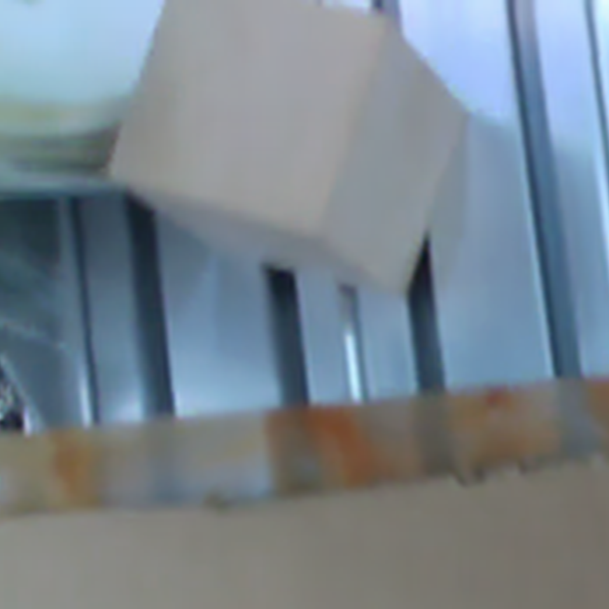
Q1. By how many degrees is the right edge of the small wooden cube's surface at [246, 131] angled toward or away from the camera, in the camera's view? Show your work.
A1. Normal (right, down, forward): [-0.38, -0.22, -0.90]
Result: 25 degrees toward

